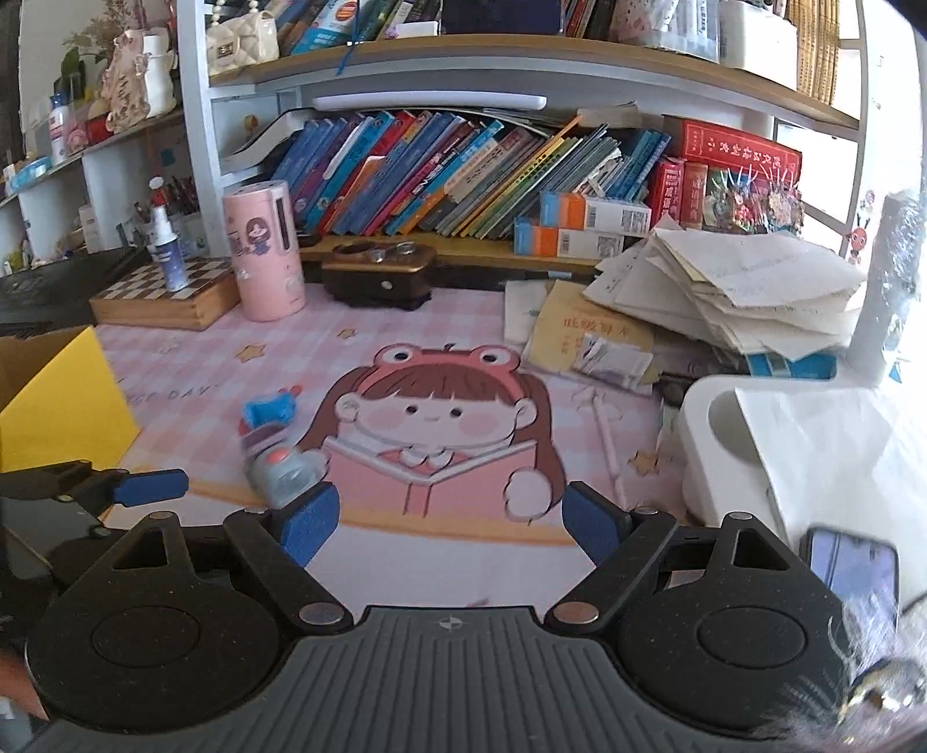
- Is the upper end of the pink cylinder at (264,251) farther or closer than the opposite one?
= closer
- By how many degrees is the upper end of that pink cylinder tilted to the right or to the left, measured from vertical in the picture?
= left by 10 degrees
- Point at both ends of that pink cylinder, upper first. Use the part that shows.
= (253,184) and (278,319)
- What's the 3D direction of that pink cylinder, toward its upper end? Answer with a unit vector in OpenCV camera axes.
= (0.00, -0.83, -0.56)
